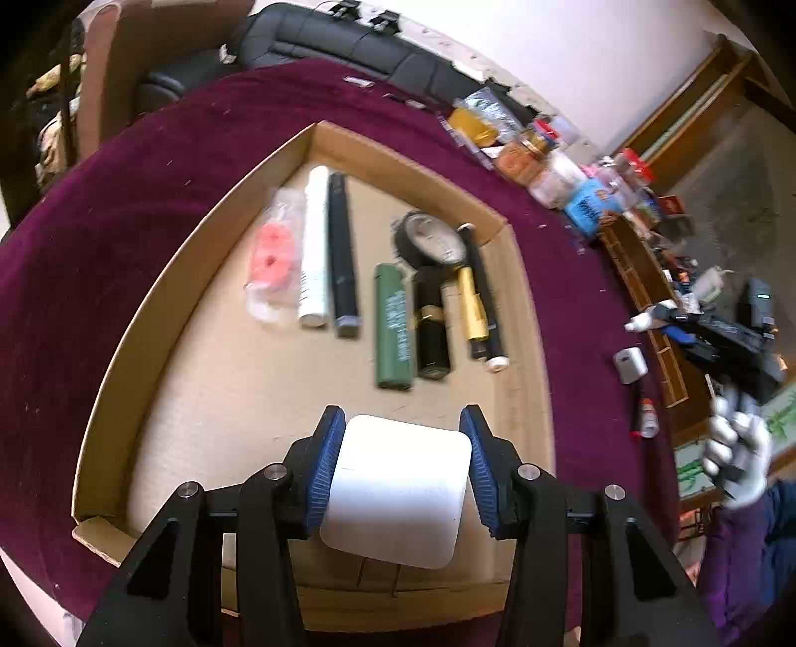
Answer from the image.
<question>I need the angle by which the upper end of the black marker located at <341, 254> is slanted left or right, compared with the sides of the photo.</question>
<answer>5 degrees left</answer>
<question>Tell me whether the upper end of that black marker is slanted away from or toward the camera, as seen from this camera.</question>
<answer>away</answer>
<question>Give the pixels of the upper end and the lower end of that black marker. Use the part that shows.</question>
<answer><336, 172> and <349, 337></answer>
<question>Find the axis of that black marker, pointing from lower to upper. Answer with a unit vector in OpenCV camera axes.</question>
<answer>x=-0.17, y=-0.87, z=0.46</answer>
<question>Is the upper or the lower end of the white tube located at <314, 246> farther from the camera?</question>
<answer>upper</answer>
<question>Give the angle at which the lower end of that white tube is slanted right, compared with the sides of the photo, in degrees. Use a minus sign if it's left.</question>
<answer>-3</answer>
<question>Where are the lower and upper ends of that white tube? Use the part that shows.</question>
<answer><313, 327> and <320, 165></answer>
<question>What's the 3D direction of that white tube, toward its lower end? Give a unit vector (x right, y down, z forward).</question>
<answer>x=0.14, y=0.86, z=-0.49</answer>
